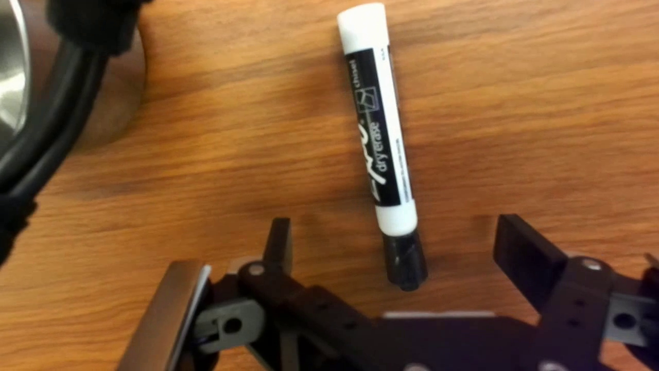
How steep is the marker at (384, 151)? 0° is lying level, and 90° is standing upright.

2°

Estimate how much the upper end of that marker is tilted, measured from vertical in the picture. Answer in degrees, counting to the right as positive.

-10

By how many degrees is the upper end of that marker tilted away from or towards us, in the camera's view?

towards us by 14°

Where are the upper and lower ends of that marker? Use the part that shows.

(358, 6) and (410, 290)

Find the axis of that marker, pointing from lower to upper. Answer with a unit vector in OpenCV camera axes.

x=-0.22, y=-0.94, z=-0.26

